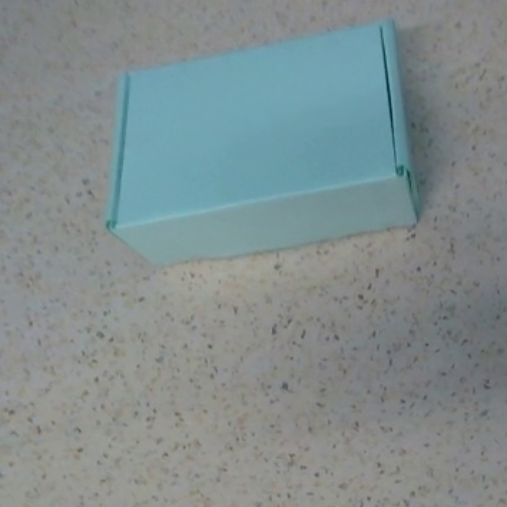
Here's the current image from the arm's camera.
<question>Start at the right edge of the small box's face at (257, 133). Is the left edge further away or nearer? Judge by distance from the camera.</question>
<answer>further away</answer>
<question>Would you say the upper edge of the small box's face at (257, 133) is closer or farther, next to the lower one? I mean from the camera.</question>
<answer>farther</answer>
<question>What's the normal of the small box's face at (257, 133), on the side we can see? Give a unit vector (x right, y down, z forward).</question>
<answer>x=-0.39, y=-0.46, z=-0.80</answer>
